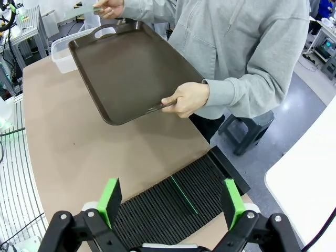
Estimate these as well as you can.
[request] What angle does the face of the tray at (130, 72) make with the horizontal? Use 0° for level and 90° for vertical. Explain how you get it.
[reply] Normal (right, down, forward): x=0.19, y=-0.53, z=-0.83
Up: x=0.09, y=-0.54, z=-0.84
Result: 6°
